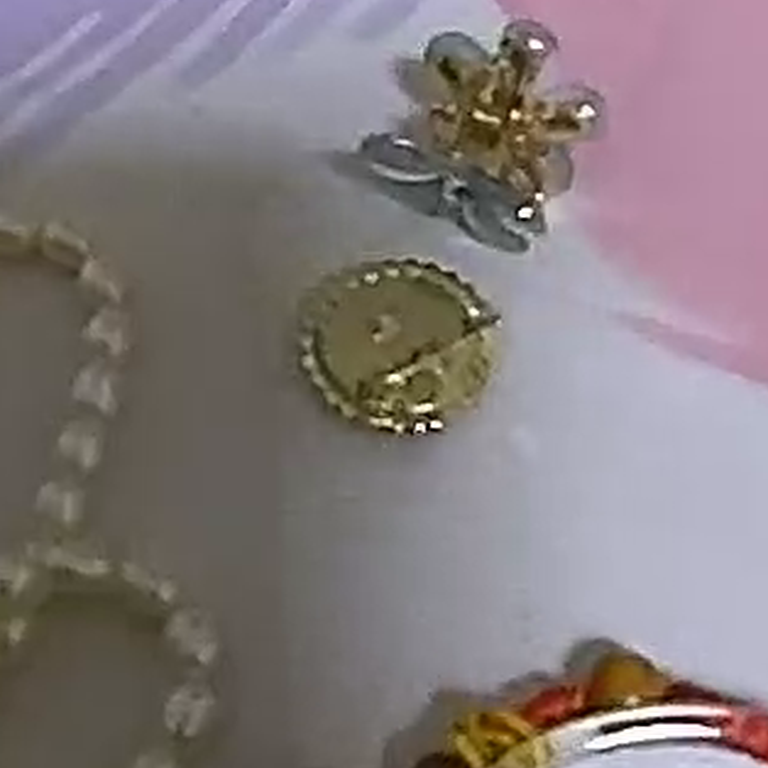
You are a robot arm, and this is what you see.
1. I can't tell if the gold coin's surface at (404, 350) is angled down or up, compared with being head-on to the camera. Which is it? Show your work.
Normal (right, down, forward): [-0.08, -0.44, -0.89]
Result: up
